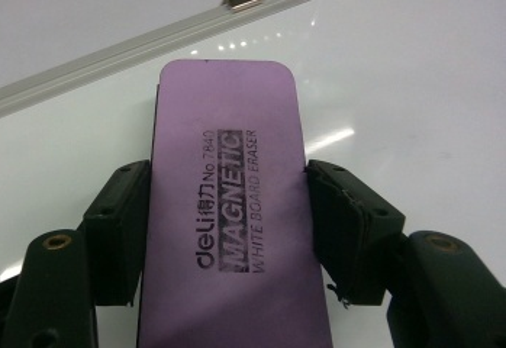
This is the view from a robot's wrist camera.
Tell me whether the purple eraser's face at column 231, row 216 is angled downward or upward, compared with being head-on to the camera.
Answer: Upward.
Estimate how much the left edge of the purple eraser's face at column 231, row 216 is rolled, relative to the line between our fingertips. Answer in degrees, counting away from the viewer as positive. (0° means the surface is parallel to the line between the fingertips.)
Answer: -1
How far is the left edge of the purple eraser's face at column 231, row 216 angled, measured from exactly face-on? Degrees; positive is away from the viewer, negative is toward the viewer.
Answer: -7
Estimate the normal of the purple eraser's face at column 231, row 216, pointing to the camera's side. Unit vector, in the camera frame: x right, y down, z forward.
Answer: x=0.18, y=-0.40, z=-0.90
